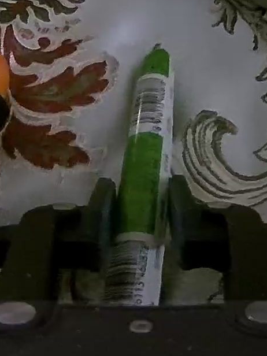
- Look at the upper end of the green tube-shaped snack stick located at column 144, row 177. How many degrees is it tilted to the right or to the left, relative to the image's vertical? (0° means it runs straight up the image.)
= Right by 6°
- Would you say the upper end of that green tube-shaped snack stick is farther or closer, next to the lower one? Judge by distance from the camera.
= Farther
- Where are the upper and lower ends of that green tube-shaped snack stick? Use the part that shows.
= column 157, row 46 and column 130, row 307
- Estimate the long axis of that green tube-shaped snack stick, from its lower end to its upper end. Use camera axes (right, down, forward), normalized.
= (0.09, -0.68, 0.73)
